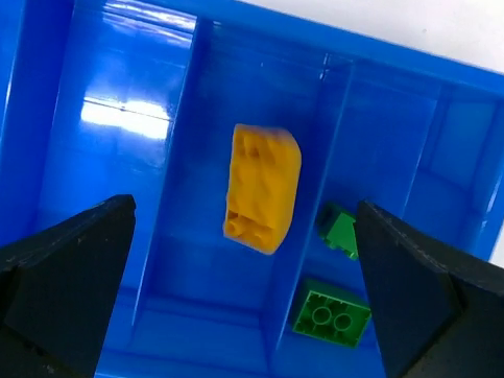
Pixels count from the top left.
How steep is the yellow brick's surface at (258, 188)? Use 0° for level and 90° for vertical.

44°.

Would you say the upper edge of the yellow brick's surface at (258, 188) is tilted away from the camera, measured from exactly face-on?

No.

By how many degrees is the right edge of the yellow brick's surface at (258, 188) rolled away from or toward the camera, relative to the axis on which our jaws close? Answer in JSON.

{"direction": "toward", "degrees": 38}

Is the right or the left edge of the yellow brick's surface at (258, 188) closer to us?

The right edge.

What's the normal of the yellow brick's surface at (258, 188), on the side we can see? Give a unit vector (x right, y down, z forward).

[-0.64, 0.17, -0.75]

